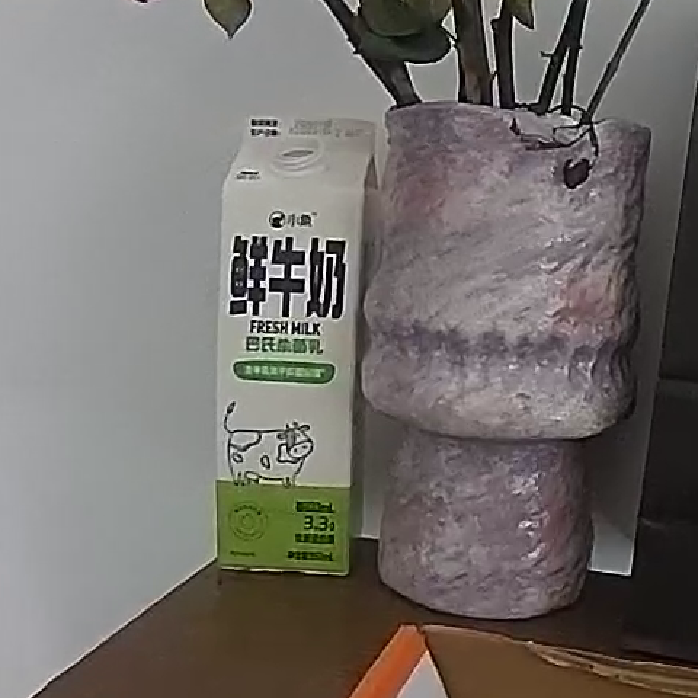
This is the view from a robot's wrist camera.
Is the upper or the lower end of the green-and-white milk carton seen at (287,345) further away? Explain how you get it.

Ends: upper (292,118); lower (291,573)
Axis, lower to upper (right, down, forward): [0.00, -0.99, -0.15]
Result: The lower end.

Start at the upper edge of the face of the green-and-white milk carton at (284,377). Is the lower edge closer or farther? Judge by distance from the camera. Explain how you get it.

Normal (right, down, forward): [-0.13, 0.15, -0.98]
Result: Farther.

